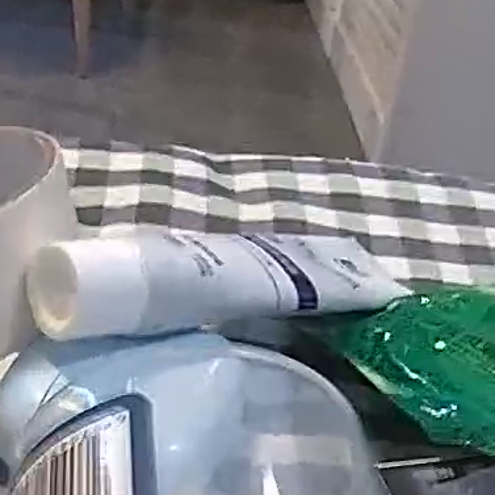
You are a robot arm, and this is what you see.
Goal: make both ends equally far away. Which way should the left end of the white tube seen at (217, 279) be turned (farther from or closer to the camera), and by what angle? Turn it farther from the camera by 50°
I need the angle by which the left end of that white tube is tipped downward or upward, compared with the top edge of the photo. Down by 3°
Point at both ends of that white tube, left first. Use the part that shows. (27, 295) and (406, 273)
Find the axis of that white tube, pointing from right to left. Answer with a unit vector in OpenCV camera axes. x=-0.66, y=0.02, z=-0.75
